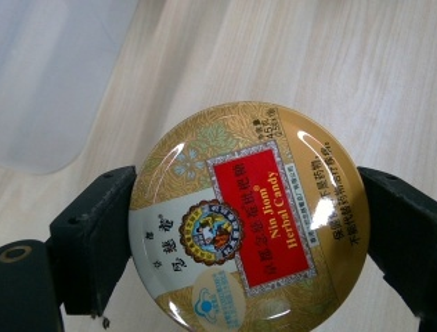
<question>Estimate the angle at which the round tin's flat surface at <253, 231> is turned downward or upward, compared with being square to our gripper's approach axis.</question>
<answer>19° up</answer>
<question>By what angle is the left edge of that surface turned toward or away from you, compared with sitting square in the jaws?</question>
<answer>0°</answer>
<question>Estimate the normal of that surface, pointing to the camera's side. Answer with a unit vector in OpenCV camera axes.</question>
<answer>[-0.01, -0.03, -1.00]</answer>
